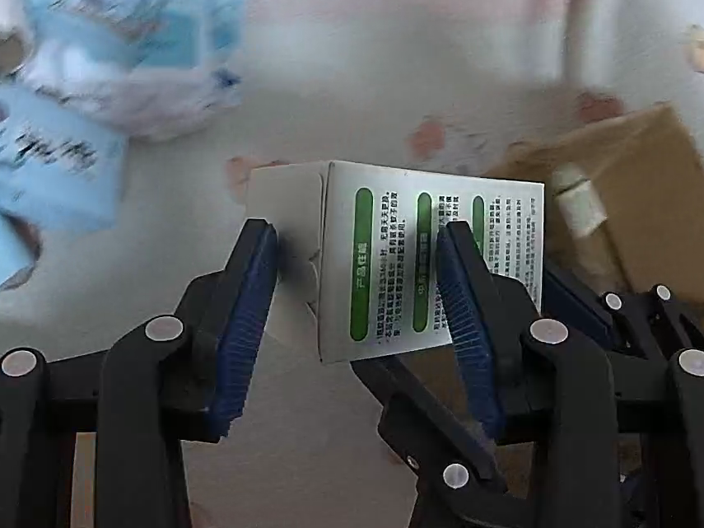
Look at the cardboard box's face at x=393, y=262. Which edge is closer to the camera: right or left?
left

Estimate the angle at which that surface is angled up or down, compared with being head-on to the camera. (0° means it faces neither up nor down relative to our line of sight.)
8° down

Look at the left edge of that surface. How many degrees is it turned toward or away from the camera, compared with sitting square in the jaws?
32° toward

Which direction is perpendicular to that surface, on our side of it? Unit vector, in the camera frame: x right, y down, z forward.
x=0.52, y=0.12, z=-0.85

